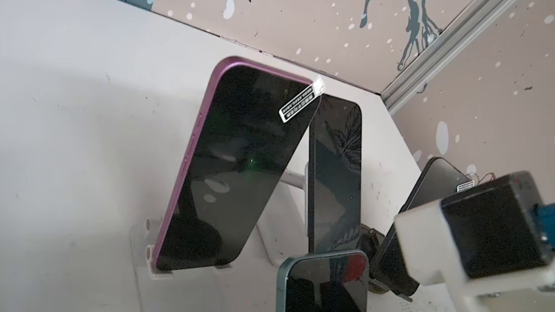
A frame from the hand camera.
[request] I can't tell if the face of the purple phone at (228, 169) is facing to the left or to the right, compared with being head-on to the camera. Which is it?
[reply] right
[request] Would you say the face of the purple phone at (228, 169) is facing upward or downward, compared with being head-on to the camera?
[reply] down
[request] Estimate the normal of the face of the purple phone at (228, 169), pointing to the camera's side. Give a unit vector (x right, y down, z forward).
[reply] x=0.49, y=0.58, z=-0.65
